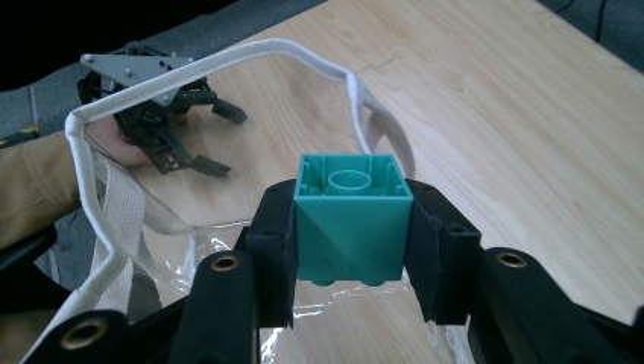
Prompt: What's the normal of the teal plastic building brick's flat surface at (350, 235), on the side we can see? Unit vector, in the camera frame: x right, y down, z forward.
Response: x=-0.01, y=0.33, z=-0.95

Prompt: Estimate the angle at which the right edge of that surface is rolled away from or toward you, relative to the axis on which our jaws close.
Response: 1° toward

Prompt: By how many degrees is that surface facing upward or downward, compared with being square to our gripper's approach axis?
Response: 1° down

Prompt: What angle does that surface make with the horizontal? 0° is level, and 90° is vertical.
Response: 46°

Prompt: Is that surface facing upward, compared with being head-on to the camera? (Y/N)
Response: N

